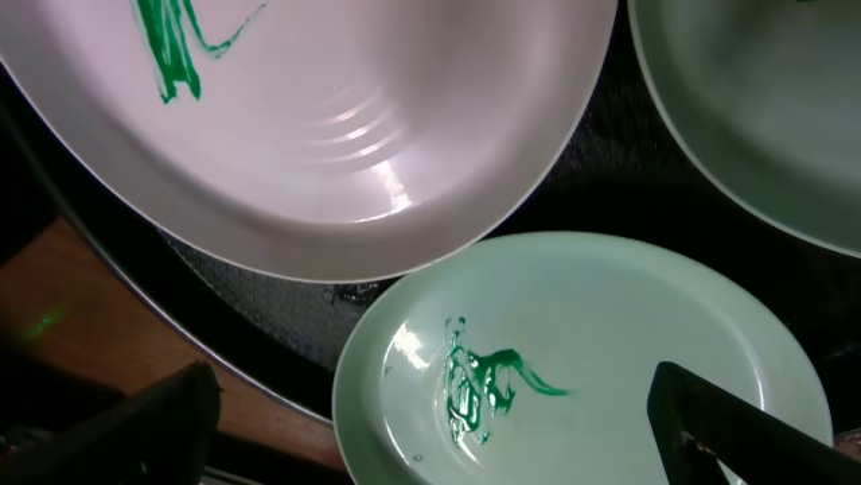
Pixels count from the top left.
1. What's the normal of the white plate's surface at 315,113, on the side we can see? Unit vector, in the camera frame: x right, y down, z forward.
[-0.16, 0.53, -0.83]
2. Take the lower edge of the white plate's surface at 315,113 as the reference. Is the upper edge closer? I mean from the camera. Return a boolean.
True
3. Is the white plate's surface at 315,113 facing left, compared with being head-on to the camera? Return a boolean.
True
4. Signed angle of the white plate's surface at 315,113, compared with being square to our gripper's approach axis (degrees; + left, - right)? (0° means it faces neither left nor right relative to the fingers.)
9
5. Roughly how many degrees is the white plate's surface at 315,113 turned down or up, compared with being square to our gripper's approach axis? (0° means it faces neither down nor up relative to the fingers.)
Down by 8°.
